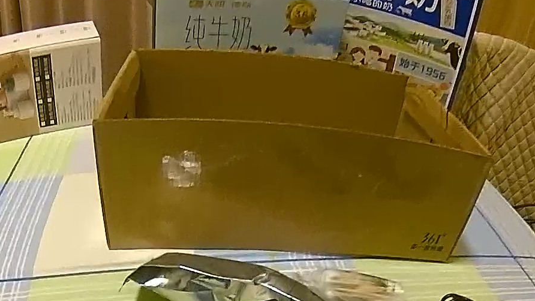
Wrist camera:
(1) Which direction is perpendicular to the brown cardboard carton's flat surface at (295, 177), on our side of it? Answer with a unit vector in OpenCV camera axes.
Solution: [0.11, 0.48, -0.87]
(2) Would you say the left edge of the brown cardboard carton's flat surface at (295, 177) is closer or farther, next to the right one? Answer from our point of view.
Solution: closer
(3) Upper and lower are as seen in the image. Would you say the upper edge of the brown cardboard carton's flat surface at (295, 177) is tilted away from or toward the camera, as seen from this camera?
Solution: toward the camera
